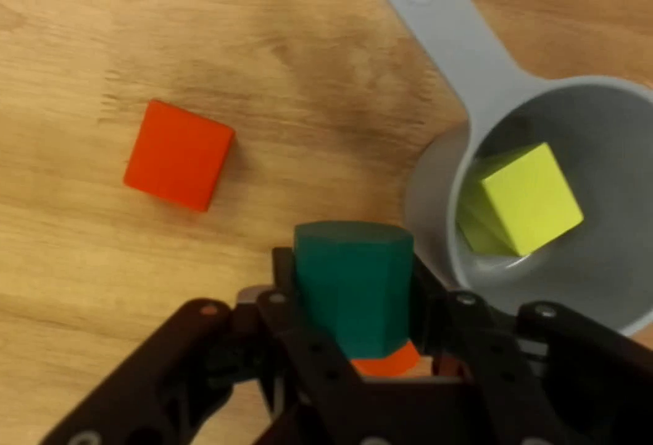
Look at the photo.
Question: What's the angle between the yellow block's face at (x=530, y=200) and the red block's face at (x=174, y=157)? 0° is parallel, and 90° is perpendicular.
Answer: 3 degrees

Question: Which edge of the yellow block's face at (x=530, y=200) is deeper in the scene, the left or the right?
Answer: the right edge

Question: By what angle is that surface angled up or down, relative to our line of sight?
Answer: 4 degrees down

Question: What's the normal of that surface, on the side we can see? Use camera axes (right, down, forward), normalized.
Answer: [0.20, 0.09, -0.98]

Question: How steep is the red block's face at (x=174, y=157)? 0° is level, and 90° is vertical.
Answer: 2 degrees

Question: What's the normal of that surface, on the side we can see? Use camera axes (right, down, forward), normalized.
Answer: [0.16, 0.13, -0.98]

